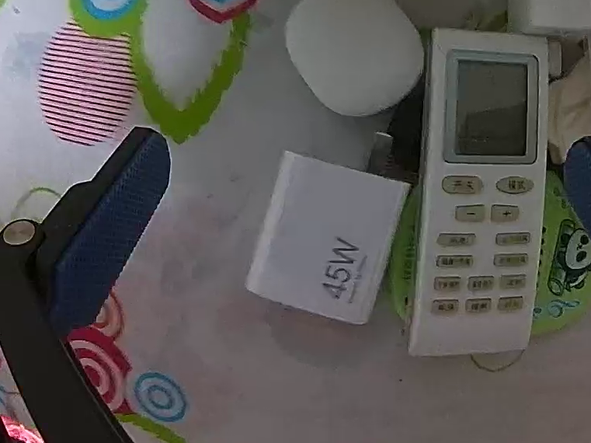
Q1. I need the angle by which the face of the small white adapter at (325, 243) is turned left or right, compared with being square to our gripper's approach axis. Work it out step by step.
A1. Normal (right, down, forward): x=-0.14, y=0.12, z=-0.98
Fingers: x=0.11, y=-0.67, z=0.73
Result: 1° left

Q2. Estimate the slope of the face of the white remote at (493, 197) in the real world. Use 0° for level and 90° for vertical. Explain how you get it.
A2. Normal (right, down, forward): x=-0.10, y=0.14, z=-0.99
Up: x=-0.15, y=0.14, z=-0.98
Result: 3°

